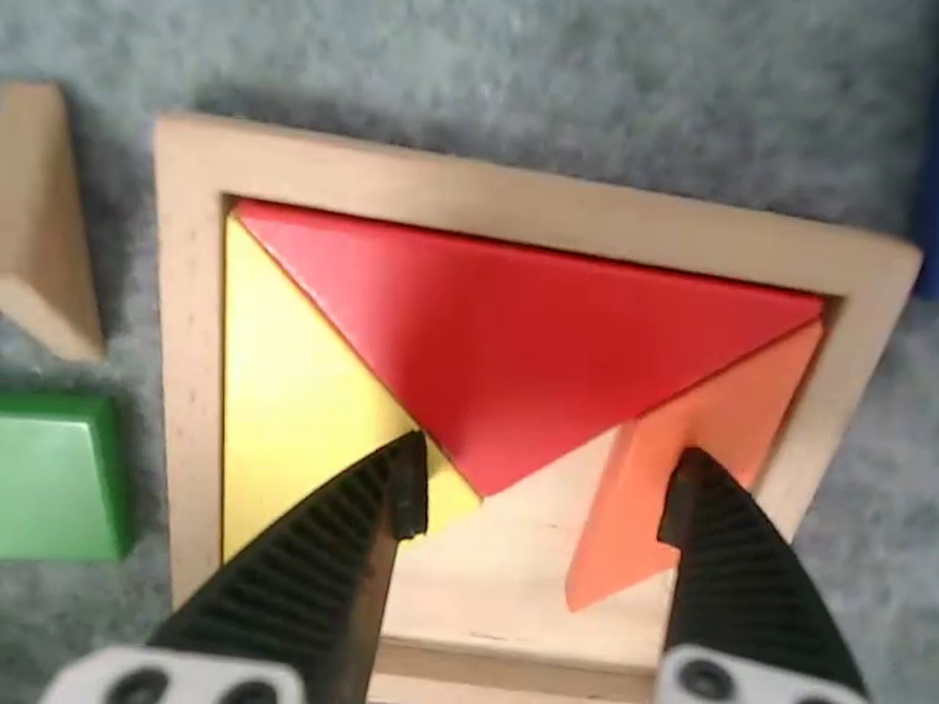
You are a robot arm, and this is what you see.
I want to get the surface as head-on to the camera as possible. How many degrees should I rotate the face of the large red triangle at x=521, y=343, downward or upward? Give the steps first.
Normal (right, down, forward): [-0.07, 0.49, -0.87]
Result: Turn it 29° up

